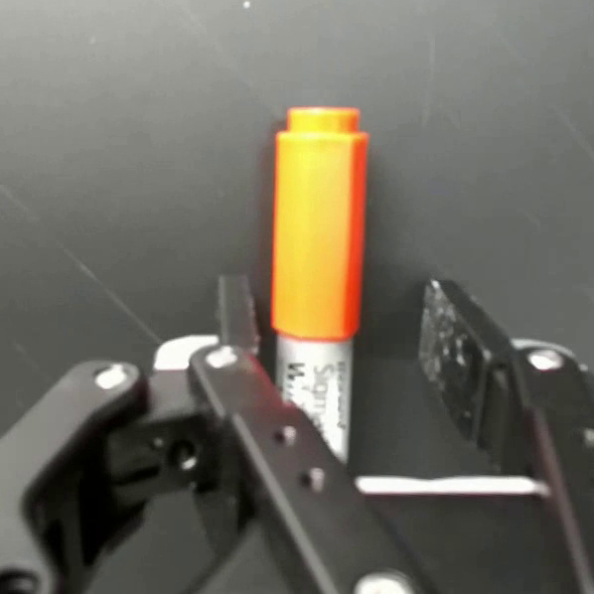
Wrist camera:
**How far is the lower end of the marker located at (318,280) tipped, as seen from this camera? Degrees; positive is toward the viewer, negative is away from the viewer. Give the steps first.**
Ends: lower (317,458); upper (319,107)
Axis, upper to lower (right, down, forward): x=0.00, y=0.97, z=0.26
Result: -14

